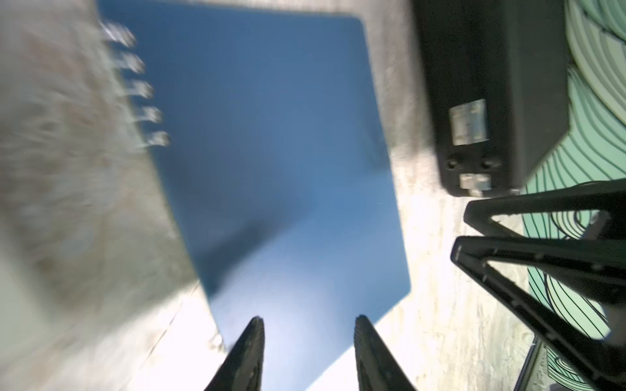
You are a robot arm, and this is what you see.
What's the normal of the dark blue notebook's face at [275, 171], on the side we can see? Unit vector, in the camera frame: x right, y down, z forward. [0.54, 0.04, -0.84]
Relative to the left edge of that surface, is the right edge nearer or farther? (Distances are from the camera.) farther
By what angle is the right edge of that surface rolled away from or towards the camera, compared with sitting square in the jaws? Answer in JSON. {"direction": "away", "degrees": 32}
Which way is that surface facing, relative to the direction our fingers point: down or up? up
